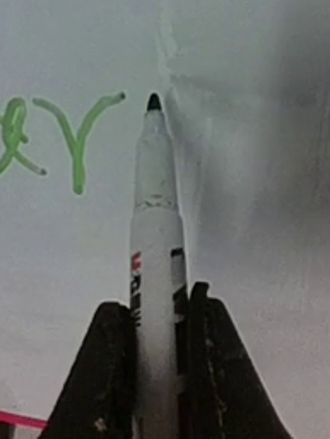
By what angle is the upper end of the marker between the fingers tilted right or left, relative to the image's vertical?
Left by 2°.
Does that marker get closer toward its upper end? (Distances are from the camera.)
No.
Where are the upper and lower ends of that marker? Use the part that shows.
x=152, y=94 and x=164, y=438
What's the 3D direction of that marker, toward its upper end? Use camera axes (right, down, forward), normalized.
[-0.04, -0.73, 0.68]
